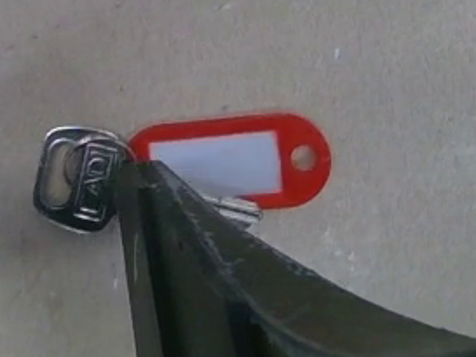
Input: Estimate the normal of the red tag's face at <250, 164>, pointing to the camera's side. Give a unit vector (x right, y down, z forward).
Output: [0.18, 0.27, -0.94]
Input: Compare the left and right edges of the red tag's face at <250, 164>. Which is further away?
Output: the right edge
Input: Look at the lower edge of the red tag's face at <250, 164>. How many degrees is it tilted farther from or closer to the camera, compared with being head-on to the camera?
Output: 15 deg farther from the camera
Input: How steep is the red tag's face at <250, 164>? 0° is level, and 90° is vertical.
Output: 1 deg
